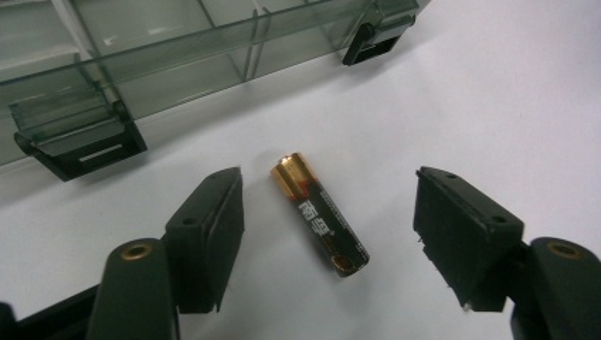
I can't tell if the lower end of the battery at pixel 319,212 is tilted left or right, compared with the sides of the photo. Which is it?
right
